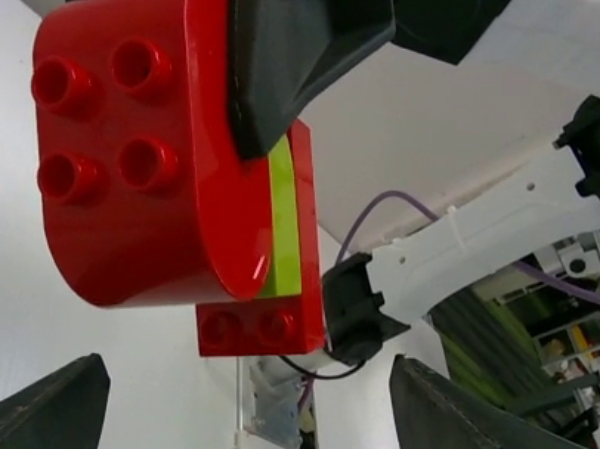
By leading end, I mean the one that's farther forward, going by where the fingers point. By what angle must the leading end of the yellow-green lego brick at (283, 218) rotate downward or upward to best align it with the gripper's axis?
Turn it down by 48 degrees
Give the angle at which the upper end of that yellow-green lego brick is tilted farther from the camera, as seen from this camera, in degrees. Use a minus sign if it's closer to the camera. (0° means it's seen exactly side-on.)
-1
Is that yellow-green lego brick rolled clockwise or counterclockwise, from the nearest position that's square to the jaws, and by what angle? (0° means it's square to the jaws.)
CCW by 3 degrees
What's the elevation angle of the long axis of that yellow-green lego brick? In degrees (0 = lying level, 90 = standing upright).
26 degrees
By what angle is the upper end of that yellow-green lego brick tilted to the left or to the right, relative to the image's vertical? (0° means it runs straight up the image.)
Left by 2 degrees
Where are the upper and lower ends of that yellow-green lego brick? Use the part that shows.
(280, 136) and (287, 297)
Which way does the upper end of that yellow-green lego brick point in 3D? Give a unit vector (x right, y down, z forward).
(-0.04, -1.00, -0.02)
